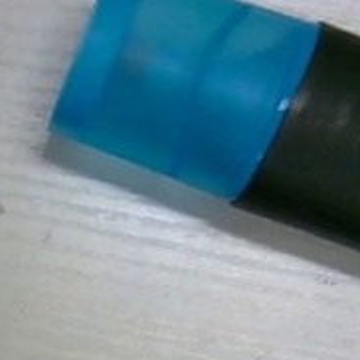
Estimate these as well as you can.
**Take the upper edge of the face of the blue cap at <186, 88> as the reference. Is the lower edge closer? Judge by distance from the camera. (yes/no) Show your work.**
Normal (right, down, forward): (0.11, -0.13, -0.99)
Result: yes

